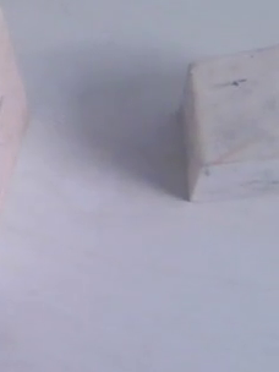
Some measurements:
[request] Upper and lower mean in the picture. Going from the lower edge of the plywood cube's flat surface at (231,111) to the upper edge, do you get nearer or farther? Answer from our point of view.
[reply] farther
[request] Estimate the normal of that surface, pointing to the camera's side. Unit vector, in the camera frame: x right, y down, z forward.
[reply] [-0.02, -0.32, -0.95]
